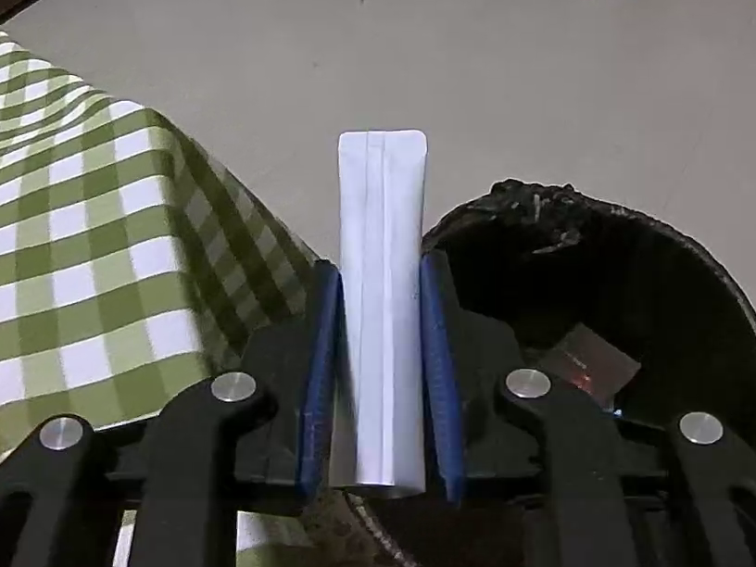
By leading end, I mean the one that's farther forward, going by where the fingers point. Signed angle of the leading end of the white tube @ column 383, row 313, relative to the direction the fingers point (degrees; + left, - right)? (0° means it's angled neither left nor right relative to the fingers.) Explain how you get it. Ends: upper column 385, row 130; lower column 381, row 494
Axis, lower to upper (right, down, forward): (0.01, -0.90, 0.44)
Fingers: (-0.01, -0.50, 0.86)
Result: -1
